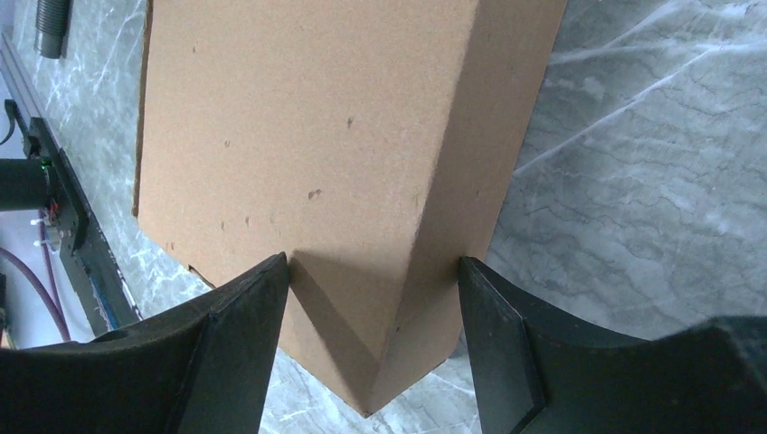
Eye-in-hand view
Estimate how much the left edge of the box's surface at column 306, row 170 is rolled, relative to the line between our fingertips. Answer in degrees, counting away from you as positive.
35
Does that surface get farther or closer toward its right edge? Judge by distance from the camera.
Closer.
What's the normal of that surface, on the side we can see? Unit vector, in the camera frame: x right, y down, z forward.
(-0.60, 0.05, -0.80)
